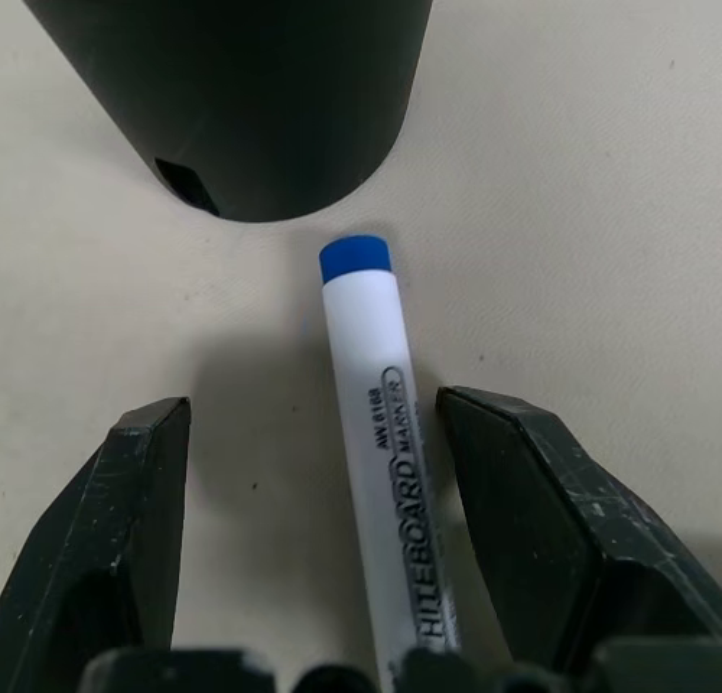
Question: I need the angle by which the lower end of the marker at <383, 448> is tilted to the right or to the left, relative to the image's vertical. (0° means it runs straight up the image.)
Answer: To the right by 9 degrees

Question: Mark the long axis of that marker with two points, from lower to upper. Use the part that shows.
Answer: <419, 691> and <351, 236>

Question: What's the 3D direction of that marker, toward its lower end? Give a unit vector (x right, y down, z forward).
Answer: [0.14, 0.95, -0.29]

